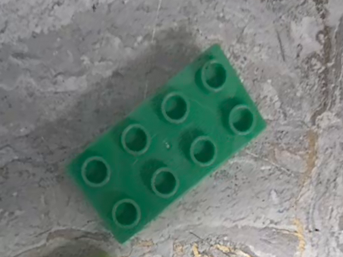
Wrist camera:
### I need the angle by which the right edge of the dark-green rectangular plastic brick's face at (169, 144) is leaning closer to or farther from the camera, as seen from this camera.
farther from the camera by 9°

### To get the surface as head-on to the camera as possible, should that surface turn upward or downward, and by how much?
turn it downward by 2°

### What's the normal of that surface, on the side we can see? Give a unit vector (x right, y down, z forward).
[0.15, -0.06, -0.99]

